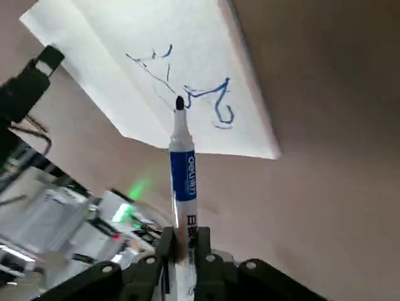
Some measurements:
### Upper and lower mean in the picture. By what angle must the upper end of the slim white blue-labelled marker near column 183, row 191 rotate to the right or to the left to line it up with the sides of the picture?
Turn it 2° to the right

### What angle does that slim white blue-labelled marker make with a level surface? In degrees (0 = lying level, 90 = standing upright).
39°

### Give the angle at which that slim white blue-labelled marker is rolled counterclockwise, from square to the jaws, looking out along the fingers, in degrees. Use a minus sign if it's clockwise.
1

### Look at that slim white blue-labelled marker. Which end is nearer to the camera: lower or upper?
The upper end

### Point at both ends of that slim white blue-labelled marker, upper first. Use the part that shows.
column 179, row 96 and column 188, row 299

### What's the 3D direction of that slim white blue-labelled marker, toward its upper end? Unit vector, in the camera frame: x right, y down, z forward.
(-0.03, -0.98, -0.18)

